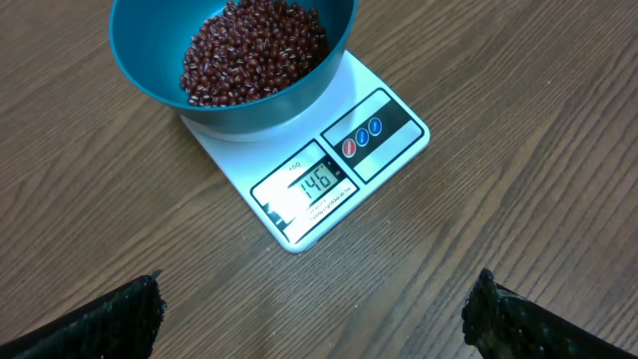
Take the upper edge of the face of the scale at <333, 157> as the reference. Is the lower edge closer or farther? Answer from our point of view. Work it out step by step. Normal (right, down, forward): (-0.03, -0.27, -0.96)
Result: Closer
